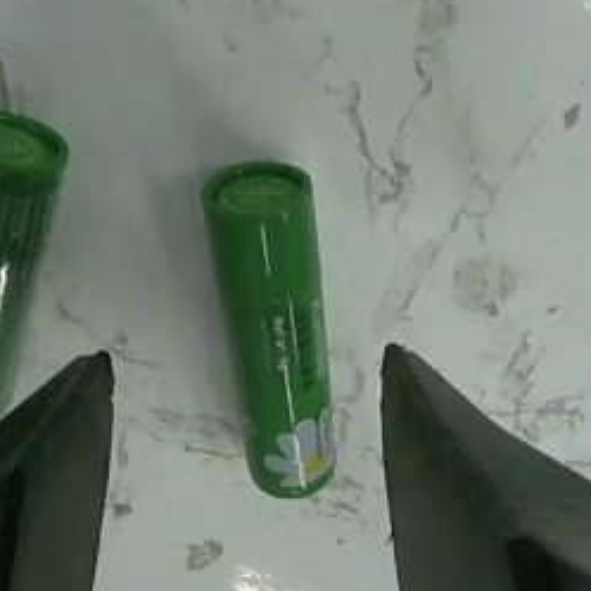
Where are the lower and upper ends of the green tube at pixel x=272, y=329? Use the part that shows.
x=295, y=498 and x=250, y=164
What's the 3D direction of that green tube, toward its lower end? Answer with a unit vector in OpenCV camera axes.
(0.10, 0.82, 0.56)
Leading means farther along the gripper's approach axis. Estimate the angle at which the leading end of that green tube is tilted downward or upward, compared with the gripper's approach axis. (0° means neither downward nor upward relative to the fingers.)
71° upward
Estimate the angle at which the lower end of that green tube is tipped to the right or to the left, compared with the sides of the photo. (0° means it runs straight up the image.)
8° to the right
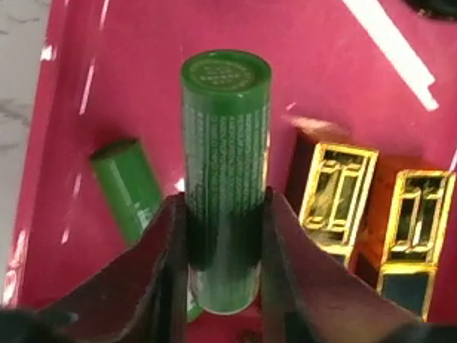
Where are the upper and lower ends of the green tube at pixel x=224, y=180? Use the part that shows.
x=222, y=51 and x=226, y=314
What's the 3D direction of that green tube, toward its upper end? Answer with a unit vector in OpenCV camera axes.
(-0.01, -0.80, -0.60)
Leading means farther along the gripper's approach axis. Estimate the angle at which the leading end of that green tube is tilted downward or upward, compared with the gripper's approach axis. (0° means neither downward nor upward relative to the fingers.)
73° upward
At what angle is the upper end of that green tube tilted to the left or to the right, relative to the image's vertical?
1° to the left
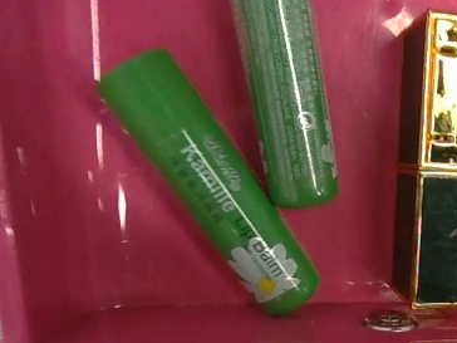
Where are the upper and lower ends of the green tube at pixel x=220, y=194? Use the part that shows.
x=125, y=61 and x=299, y=305
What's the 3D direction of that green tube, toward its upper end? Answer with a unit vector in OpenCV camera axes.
(-0.55, -0.83, 0.03)
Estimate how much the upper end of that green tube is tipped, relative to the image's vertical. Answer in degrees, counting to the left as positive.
36
